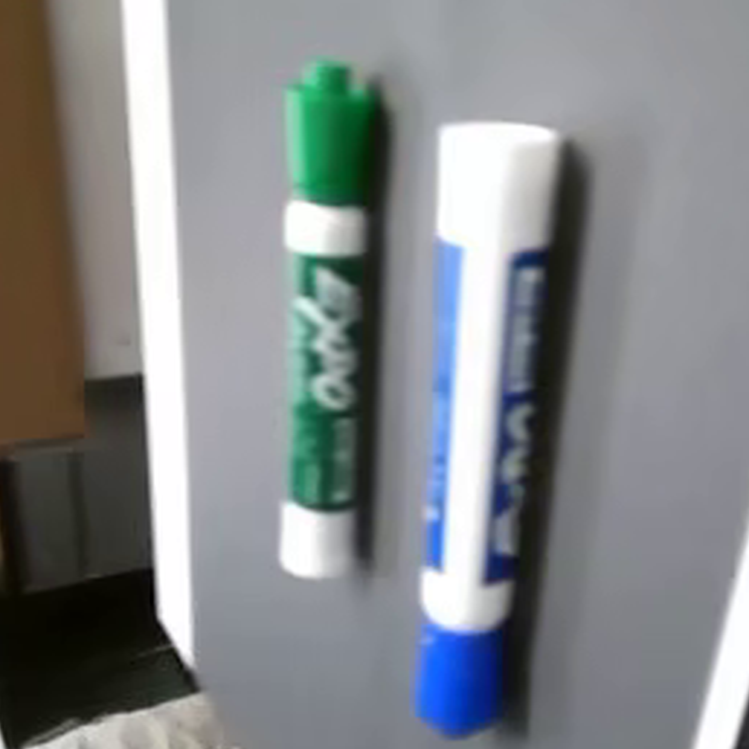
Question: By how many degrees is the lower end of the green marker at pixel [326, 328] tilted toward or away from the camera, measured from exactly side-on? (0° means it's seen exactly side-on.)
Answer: 19° away

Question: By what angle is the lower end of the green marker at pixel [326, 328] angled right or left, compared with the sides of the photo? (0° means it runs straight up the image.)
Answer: 0°

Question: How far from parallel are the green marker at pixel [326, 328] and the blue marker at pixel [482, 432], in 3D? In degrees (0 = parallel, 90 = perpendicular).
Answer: 0°

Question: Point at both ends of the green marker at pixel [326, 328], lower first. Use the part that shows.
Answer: [324, 576] and [328, 63]

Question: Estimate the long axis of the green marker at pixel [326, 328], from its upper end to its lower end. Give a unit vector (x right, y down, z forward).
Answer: x=-0.03, y=0.94, z=0.35

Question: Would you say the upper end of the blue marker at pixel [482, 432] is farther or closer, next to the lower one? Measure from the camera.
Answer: Closer

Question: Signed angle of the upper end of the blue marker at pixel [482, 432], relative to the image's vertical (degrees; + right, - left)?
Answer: 5

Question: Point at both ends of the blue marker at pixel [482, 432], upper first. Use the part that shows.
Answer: [507, 124] and [457, 736]

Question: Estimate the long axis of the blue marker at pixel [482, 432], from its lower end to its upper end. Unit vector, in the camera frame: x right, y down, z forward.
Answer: x=0.03, y=-0.94, z=-0.35

